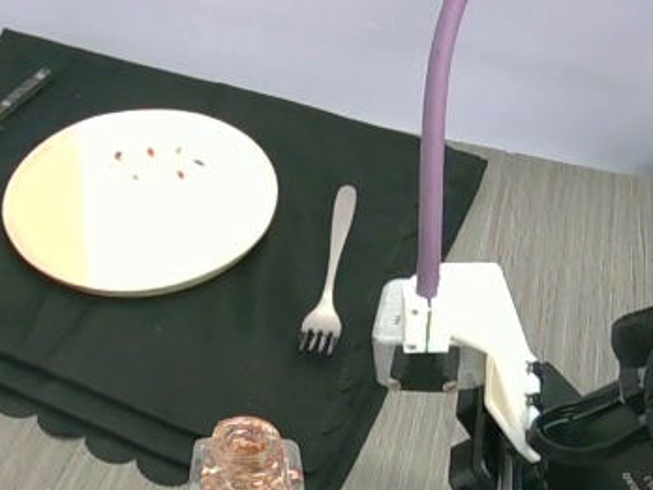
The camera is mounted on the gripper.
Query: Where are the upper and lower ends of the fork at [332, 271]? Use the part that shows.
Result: [348, 186] and [317, 352]
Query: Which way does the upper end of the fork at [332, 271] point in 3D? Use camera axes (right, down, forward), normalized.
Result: [0.13, -0.65, 0.75]
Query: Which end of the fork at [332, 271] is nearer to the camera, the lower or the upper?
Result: the lower end
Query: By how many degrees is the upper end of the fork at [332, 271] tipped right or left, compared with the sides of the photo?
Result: right by 11°
